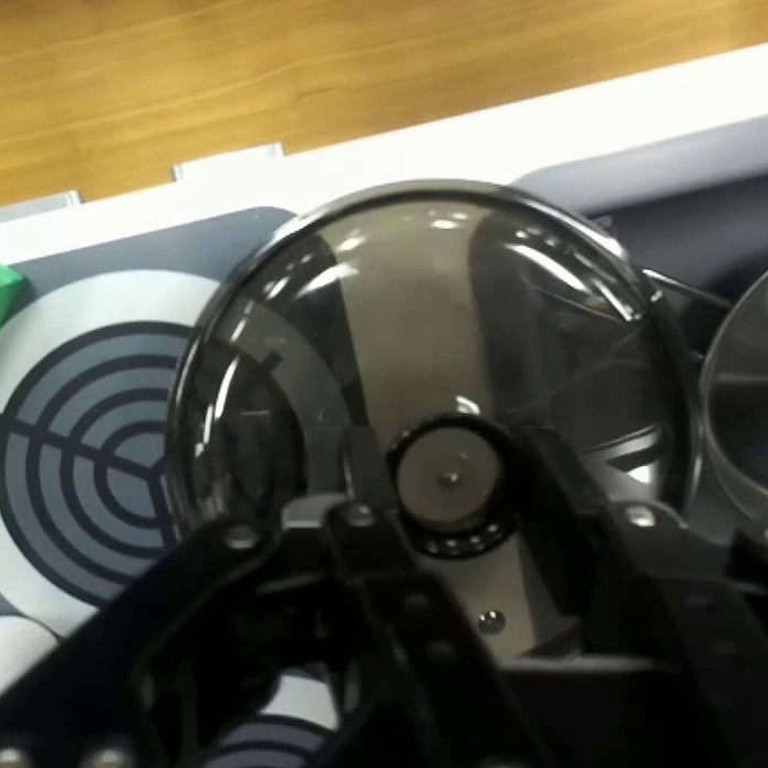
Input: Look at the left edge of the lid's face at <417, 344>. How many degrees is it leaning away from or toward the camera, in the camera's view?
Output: Toward by 8 degrees.
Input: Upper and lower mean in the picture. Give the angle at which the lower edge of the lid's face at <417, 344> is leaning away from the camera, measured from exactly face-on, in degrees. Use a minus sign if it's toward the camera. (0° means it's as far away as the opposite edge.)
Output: 5
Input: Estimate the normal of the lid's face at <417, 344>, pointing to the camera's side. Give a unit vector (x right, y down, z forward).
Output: x=0.10, y=0.13, z=-0.99
